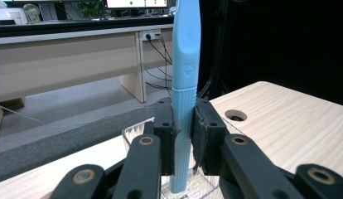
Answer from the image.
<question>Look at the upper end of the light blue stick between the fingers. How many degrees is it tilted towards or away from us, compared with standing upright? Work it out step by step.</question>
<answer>Ends: upper (187, 0); lower (181, 193)
Axis, lower to upper (right, down, forward): x=0.00, y=-0.93, z=-0.37
Up: x=0.01, y=-0.88, z=-0.48
Result: Away by 7°.</answer>
